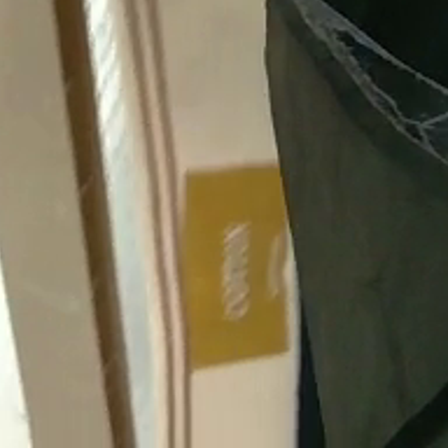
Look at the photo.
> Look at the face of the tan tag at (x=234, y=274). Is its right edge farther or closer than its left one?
Farther
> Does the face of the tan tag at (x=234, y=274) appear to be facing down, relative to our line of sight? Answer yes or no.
Yes
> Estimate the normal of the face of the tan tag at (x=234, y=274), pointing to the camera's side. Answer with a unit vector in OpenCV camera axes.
[0.29, 0.65, -0.70]
